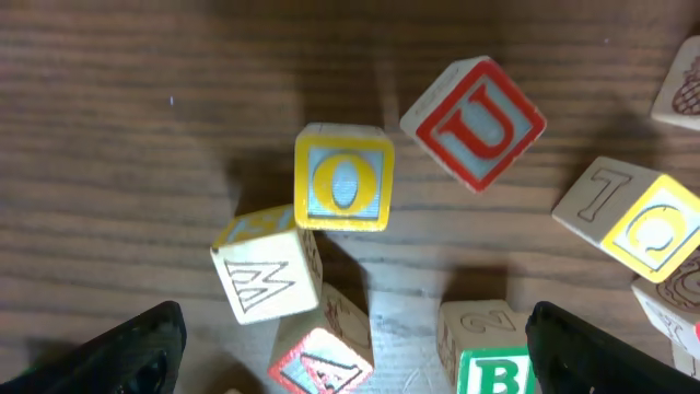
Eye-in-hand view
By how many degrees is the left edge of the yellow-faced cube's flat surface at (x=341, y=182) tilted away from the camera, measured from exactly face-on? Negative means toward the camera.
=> 0
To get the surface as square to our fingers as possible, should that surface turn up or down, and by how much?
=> turn it down by 7°
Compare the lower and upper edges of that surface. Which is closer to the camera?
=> upper
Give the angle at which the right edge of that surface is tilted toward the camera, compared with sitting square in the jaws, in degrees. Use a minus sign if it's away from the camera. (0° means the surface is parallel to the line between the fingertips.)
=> -1
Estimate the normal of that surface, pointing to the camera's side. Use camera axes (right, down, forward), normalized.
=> [0.01, 0.32, -0.95]
